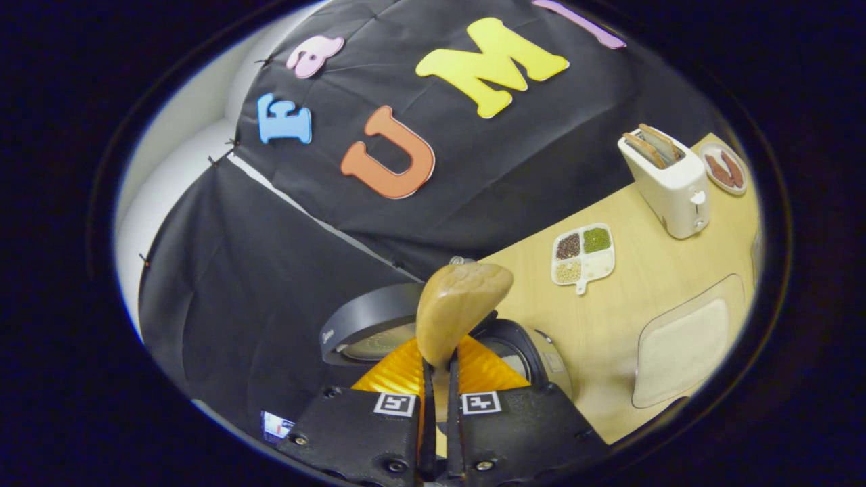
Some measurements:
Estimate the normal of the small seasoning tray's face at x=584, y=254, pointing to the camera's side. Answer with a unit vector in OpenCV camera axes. (-0.77, -0.55, -0.34)
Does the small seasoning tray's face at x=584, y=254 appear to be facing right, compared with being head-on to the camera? no
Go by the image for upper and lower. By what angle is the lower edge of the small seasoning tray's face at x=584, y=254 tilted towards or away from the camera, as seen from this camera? towards the camera by 34 degrees
